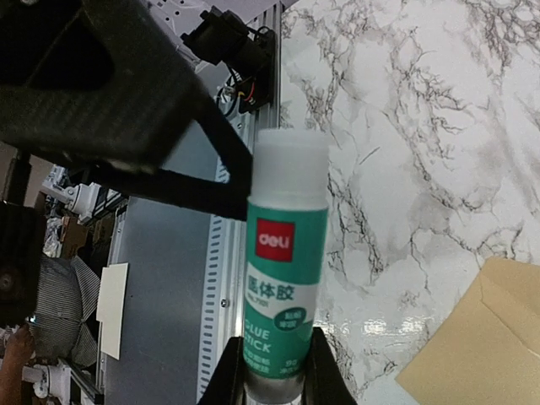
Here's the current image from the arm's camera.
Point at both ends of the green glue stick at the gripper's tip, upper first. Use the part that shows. [293, 129] and [269, 404]
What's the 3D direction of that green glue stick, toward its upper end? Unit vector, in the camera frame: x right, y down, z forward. [0.06, -0.98, -0.18]
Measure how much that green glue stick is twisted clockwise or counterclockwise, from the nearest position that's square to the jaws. Clockwise by 4°
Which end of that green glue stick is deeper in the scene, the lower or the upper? Lower
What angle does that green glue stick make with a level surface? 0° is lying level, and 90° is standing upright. 24°
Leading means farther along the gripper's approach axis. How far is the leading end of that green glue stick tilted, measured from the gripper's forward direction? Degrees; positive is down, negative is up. -74
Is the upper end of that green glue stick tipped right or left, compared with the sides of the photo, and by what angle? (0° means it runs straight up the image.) Right by 5°
